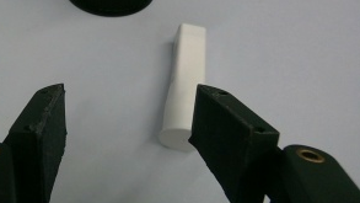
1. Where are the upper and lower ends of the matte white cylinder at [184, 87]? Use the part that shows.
[196, 25] and [172, 148]
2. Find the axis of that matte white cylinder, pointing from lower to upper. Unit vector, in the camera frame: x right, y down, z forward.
x=0.16, y=-0.78, z=0.60
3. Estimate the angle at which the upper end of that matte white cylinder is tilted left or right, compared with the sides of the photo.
11 degrees right.
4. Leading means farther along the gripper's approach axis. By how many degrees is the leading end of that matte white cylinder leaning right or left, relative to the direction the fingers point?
22 degrees right.
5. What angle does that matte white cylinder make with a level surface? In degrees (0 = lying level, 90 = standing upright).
3 degrees.
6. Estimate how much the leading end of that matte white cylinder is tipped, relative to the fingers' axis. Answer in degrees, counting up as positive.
35
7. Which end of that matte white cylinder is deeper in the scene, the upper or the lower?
Upper.
